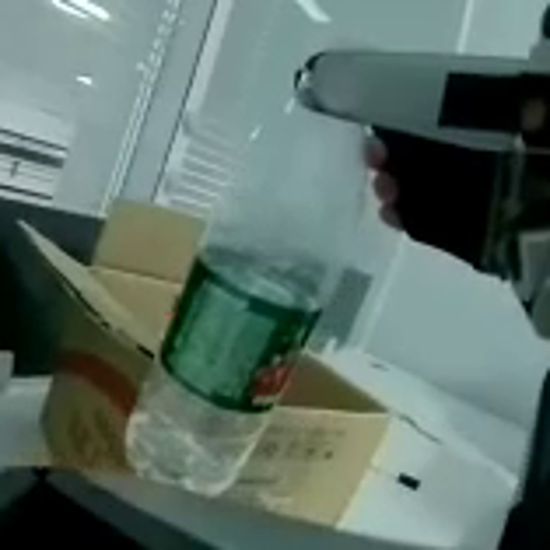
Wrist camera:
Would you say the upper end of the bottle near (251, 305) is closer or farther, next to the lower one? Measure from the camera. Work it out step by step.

Ends: upper (327, 118); lower (160, 486)
Axis, lower to upper (right, down, forward): x=0.39, y=-0.90, z=-0.21
Result: Closer

